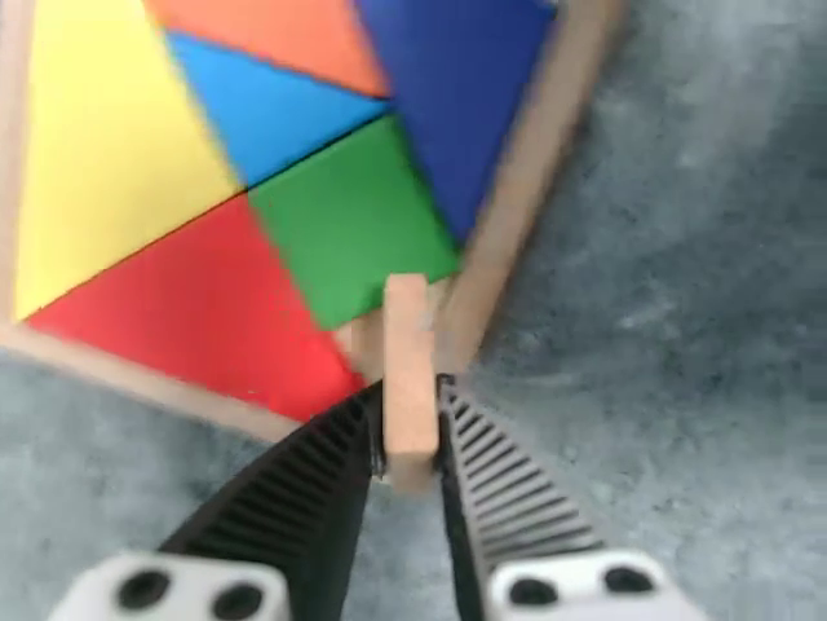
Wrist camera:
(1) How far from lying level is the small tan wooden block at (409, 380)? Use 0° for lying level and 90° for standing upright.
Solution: 42°
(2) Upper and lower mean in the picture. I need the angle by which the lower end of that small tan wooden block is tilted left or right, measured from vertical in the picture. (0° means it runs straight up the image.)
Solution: 2° right
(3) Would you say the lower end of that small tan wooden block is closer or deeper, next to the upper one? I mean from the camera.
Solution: closer
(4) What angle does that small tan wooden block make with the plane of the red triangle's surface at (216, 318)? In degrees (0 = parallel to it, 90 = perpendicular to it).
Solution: 43°
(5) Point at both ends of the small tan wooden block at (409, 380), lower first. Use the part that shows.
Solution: (413, 491) and (406, 274)
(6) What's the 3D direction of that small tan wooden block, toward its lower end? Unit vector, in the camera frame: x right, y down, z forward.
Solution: x=0.03, y=0.92, z=-0.39
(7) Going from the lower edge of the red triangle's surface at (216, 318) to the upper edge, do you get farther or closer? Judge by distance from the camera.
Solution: closer
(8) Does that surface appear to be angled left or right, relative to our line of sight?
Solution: left
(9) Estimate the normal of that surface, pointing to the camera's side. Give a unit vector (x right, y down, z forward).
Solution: x=-0.16, y=0.35, z=-0.92
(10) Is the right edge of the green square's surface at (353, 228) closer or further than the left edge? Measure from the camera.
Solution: closer
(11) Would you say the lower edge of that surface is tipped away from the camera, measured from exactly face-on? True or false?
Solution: true
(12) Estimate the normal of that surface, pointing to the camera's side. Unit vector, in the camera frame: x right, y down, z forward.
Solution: x=-0.15, y=0.34, z=-0.93
